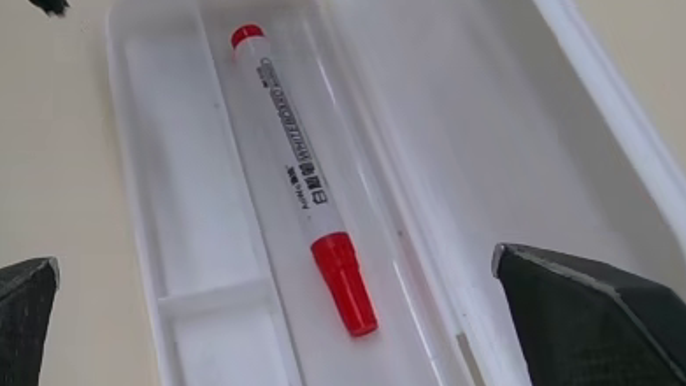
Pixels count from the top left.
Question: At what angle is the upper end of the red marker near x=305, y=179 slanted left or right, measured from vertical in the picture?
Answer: left by 22 deg

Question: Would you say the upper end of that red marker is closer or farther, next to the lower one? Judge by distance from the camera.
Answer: farther

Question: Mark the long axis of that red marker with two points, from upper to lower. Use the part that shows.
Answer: x=242, y=26 and x=367, y=334

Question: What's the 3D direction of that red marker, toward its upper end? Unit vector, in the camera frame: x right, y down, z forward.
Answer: x=-0.35, y=-0.80, z=0.49

